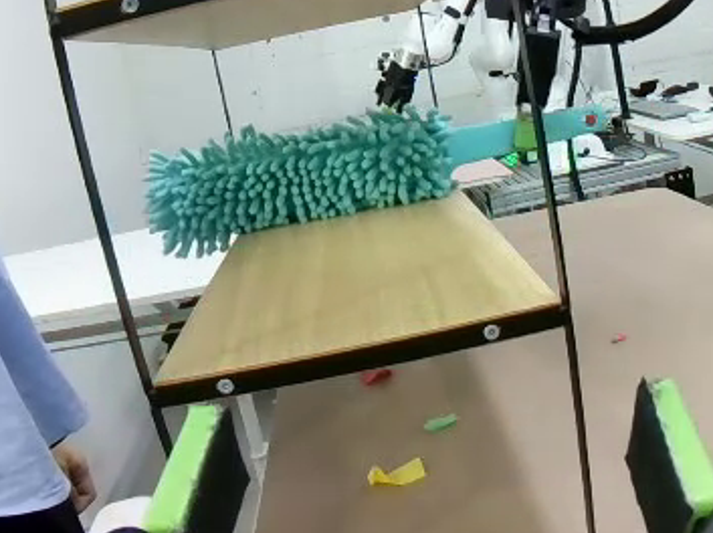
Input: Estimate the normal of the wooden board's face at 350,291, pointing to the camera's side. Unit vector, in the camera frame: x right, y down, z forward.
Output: [-0.19, -0.94, -0.28]
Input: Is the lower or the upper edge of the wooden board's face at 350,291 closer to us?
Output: The lower edge.
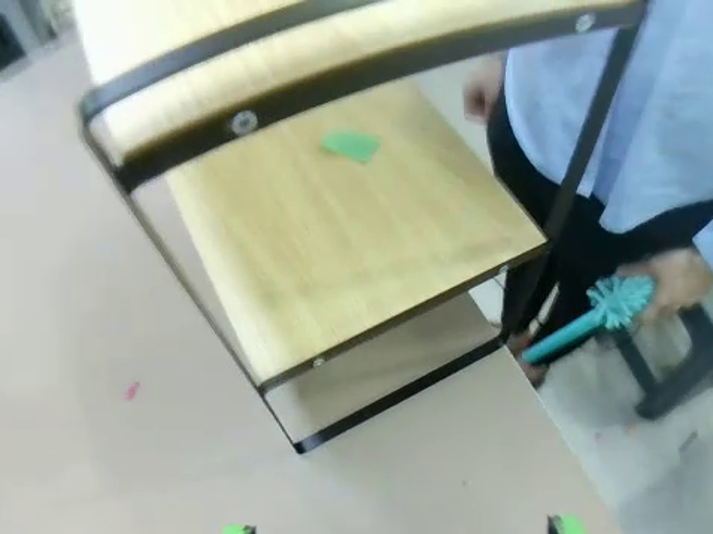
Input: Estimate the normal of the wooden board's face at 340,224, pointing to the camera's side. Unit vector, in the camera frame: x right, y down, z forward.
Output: [-0.05, -0.53, -0.85]
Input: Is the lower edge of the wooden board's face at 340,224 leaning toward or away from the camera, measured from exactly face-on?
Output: Toward the camera.
